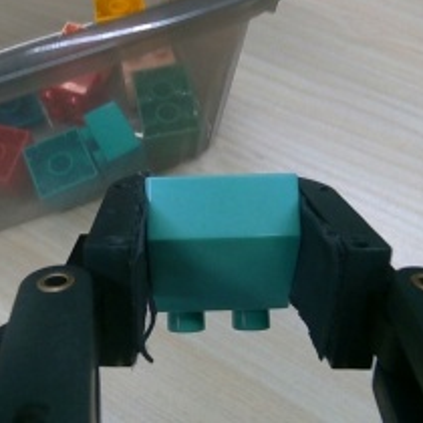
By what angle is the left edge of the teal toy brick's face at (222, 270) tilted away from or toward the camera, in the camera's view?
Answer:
toward by 6°
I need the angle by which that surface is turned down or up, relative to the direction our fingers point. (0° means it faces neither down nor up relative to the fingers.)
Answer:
down by 4°
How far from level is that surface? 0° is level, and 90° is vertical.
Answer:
49°
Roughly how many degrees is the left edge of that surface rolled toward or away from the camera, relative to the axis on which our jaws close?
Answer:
0°
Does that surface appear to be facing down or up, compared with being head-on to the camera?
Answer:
down
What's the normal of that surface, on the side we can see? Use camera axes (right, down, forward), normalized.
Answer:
x=0.07, y=0.44, z=-0.89
